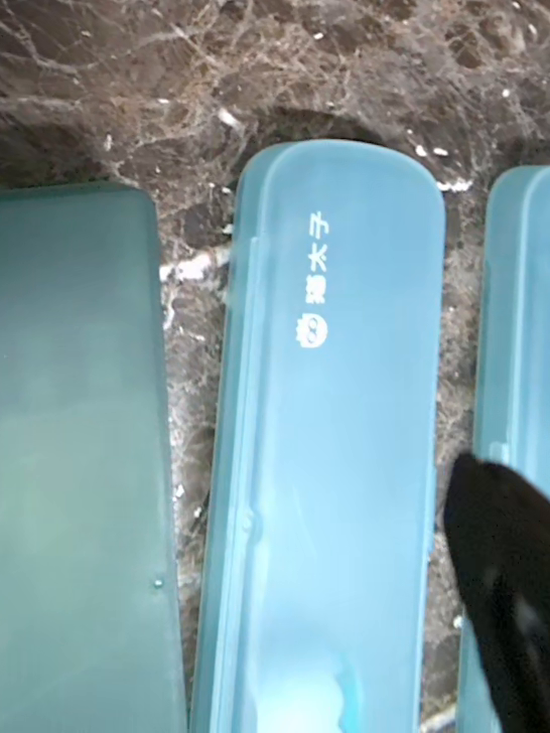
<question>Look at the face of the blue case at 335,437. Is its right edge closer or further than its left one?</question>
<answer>Further</answer>
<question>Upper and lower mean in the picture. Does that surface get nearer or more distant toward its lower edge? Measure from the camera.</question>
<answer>More distant</answer>
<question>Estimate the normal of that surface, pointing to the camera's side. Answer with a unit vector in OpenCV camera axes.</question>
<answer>x=0.54, y=0.22, z=-0.81</answer>
